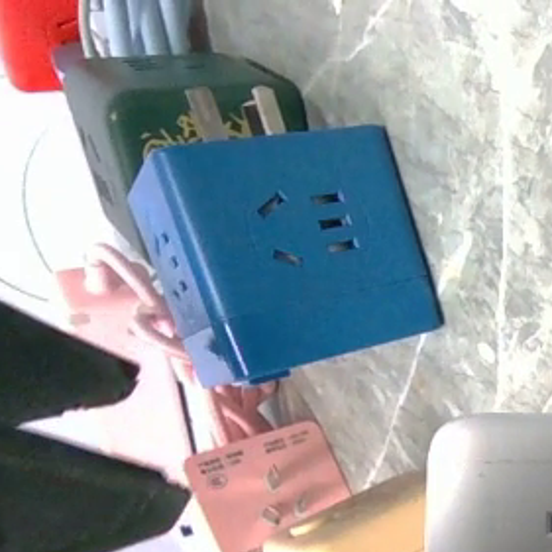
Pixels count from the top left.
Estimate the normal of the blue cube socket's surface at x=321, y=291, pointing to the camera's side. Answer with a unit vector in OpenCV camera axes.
(0.19, -0.17, -0.97)
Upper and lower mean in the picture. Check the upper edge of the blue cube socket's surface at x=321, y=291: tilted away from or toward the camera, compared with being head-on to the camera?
Away from the camera.
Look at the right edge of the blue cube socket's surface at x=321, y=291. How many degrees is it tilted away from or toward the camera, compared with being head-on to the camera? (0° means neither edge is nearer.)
14° away from the camera.
